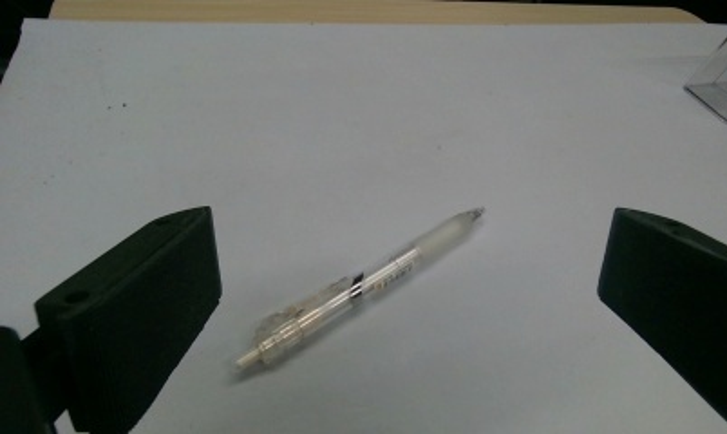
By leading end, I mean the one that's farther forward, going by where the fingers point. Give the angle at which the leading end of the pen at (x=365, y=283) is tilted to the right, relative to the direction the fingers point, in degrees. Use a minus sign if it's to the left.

52

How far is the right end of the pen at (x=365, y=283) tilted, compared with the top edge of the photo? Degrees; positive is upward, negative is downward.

30

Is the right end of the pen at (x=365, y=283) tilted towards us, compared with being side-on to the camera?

No.

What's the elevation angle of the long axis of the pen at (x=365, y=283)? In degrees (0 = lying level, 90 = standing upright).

3 degrees.

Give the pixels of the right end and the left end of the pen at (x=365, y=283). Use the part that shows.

(x=486, y=213) and (x=232, y=359)

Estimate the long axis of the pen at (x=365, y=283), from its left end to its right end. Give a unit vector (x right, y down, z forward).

x=0.79, y=-0.37, z=0.48

